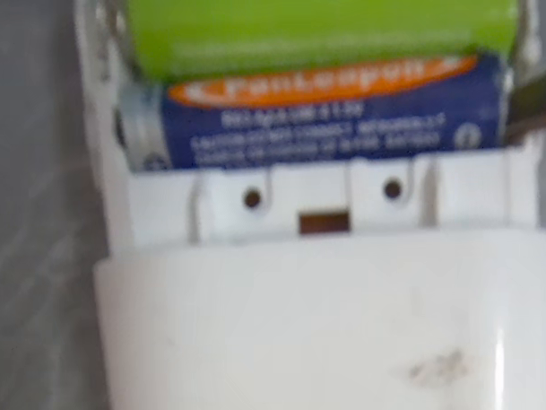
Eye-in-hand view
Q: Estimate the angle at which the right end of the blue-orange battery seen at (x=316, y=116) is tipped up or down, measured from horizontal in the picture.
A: Up by 6°
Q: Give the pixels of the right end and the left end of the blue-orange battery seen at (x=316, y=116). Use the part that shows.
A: (x=507, y=97) and (x=120, y=136)
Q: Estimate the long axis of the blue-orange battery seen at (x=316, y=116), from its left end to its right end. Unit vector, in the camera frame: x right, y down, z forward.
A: [0.99, -0.12, -0.11]
